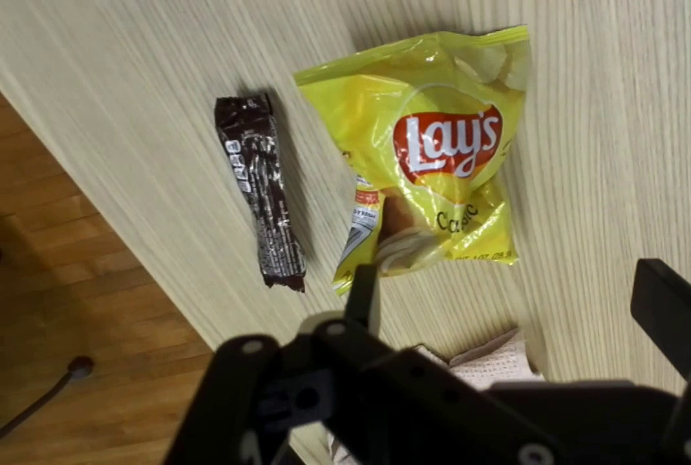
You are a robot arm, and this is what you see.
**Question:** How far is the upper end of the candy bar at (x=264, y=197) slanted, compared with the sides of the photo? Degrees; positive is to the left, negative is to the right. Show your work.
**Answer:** Ends: upper (x=236, y=92); lower (x=291, y=295)
Result: 15

